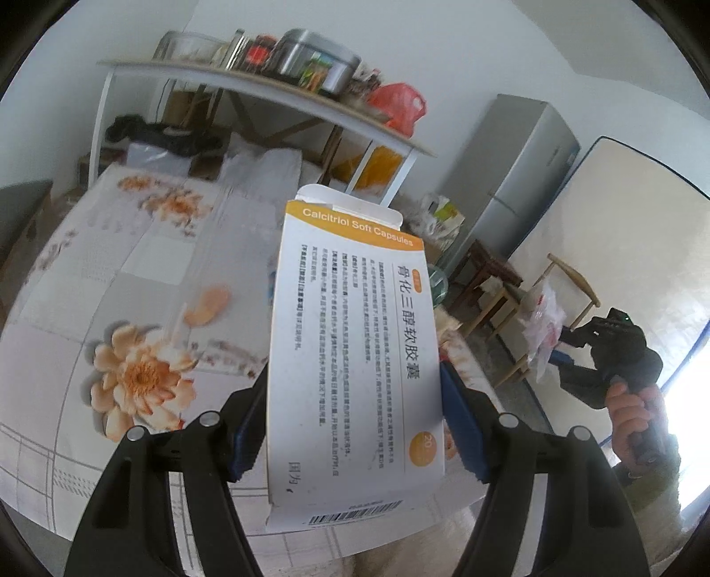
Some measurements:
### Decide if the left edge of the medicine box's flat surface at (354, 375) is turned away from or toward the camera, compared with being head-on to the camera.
toward

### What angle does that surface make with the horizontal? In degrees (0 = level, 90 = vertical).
31 degrees

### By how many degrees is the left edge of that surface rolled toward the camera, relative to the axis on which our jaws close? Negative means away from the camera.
24

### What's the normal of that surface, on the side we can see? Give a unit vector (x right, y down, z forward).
x=0.42, y=-0.35, z=-0.84

